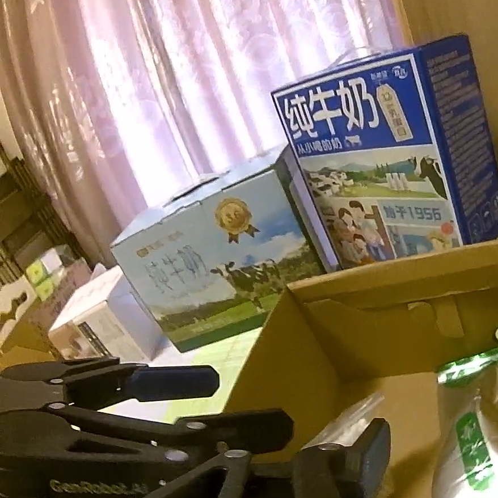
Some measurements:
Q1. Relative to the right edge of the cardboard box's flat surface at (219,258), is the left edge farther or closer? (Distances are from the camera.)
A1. farther

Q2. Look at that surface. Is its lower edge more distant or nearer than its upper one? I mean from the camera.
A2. more distant

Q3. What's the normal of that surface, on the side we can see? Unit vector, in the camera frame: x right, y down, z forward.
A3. [-0.24, 0.48, -0.84]

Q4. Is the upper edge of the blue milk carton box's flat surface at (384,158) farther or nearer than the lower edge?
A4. nearer

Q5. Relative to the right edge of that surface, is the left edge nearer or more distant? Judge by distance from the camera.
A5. more distant

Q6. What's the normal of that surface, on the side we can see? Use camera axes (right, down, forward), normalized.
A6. [-0.73, 0.56, -0.39]

